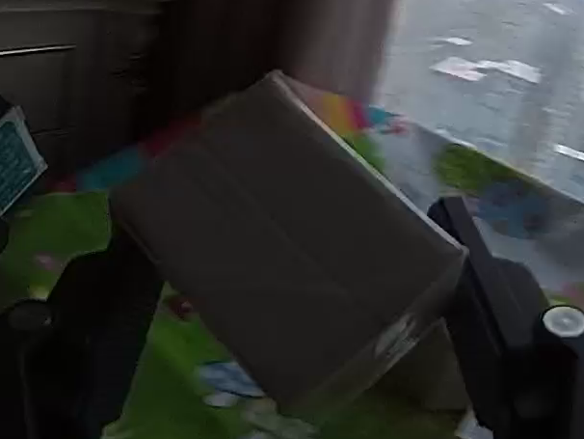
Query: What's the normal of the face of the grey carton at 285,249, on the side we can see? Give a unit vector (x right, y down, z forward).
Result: x=-0.12, y=-0.26, z=-0.96
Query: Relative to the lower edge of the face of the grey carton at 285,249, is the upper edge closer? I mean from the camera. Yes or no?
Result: no
